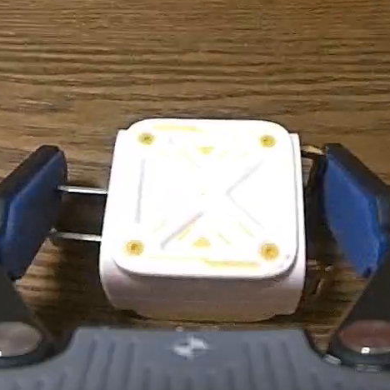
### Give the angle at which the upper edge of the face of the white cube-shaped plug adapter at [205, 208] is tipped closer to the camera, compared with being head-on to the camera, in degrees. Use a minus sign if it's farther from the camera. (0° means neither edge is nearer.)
-30

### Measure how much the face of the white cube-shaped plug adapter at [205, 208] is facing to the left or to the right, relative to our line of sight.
1 degree left

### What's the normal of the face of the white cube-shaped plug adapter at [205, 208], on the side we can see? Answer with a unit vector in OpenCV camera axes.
(-0.02, -0.53, -0.85)

